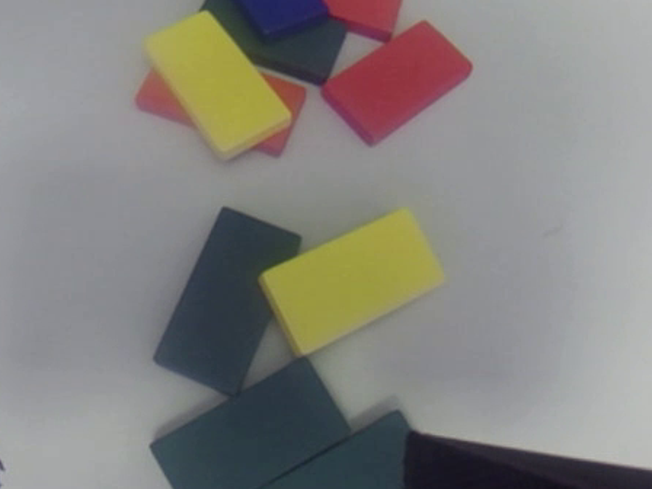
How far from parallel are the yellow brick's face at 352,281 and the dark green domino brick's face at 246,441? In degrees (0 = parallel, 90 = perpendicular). 6 degrees
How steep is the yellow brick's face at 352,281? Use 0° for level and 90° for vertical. 7 degrees
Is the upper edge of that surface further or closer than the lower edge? further
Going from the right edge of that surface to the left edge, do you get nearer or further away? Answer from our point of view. nearer
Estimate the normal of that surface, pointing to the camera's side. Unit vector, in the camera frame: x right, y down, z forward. x=0.24, y=-0.30, z=-0.92
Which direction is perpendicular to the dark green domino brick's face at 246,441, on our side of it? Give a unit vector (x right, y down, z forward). x=0.14, y=-0.31, z=-0.94
